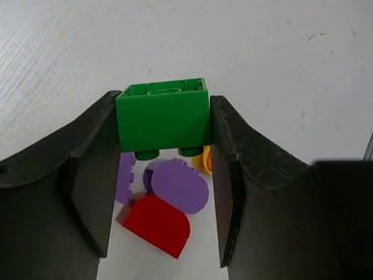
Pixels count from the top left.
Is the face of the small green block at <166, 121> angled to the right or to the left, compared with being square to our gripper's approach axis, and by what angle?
Right by 1 degree
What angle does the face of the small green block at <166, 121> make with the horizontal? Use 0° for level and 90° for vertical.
28 degrees
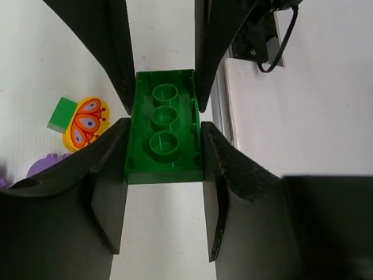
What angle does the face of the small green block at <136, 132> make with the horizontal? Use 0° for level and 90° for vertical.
40 degrees
